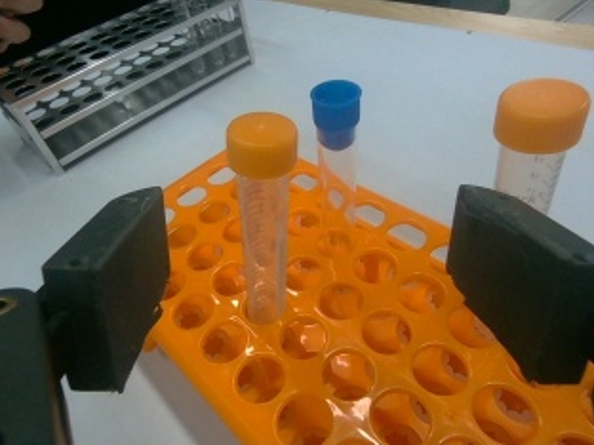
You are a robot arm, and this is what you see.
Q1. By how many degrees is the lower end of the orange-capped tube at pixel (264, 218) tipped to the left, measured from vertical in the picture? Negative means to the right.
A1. -2

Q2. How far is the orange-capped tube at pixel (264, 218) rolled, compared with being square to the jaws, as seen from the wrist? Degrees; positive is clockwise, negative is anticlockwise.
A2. 0

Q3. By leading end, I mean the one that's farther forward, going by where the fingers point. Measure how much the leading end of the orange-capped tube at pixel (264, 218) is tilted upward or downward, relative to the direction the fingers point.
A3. down by 65°

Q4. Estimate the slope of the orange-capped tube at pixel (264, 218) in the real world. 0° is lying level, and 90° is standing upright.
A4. 80°

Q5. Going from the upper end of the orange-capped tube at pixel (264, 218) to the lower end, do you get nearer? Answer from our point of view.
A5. no

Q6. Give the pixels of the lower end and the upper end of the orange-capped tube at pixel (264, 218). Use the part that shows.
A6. (268, 324) and (261, 112)

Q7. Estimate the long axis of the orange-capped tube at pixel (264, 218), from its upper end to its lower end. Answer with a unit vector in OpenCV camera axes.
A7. x=-0.03, y=0.74, z=0.68

